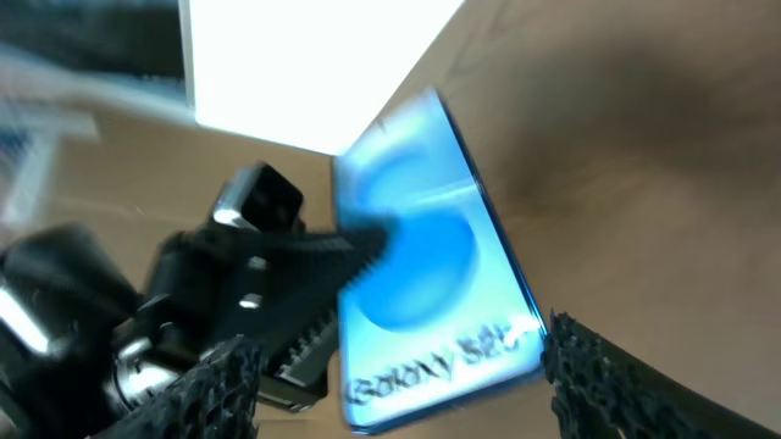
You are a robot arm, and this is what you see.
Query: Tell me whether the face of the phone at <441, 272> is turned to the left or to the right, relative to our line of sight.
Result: to the left
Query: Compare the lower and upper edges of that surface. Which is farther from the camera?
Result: the upper edge
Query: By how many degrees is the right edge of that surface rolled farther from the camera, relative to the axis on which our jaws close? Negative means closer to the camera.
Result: -32
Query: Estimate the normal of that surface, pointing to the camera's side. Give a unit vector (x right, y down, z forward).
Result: (-0.53, -0.53, -0.67)
